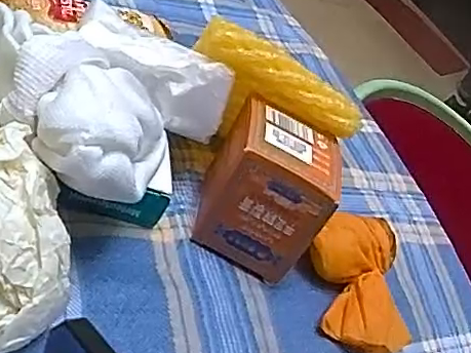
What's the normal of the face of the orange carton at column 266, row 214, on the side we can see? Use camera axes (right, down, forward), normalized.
[-0.06, 0.56, -0.83]
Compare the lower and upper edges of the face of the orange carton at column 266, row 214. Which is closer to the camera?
Upper.
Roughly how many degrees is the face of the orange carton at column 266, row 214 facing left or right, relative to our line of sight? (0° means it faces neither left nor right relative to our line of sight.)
2 deg left.
